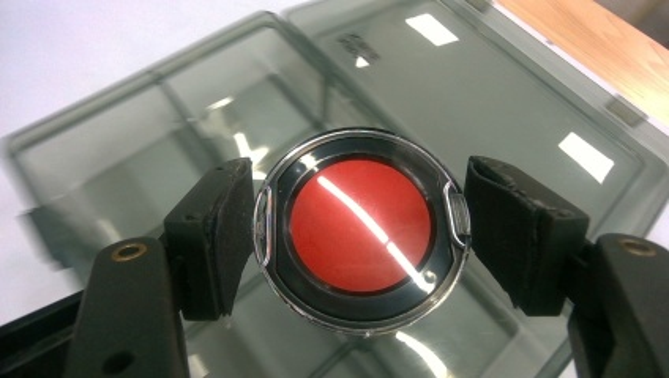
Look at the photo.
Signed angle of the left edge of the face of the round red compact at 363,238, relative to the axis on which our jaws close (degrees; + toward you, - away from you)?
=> 0
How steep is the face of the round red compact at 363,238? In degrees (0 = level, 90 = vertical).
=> 9 deg.
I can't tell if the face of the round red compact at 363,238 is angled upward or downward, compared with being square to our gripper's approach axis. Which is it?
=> Up.
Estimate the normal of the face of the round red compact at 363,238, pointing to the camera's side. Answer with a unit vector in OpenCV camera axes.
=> (0.00, -0.26, -0.97)
